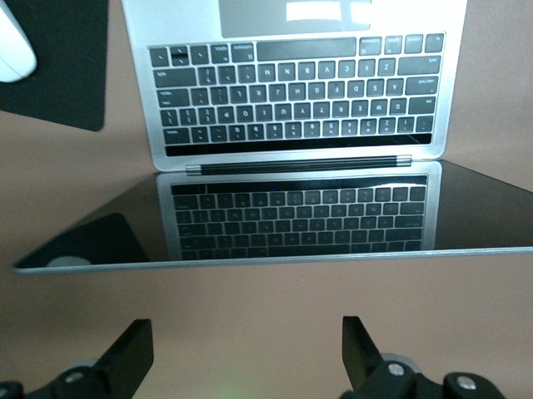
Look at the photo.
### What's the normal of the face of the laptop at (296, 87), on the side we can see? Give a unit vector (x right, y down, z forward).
(-0.01, 0.36, -0.93)

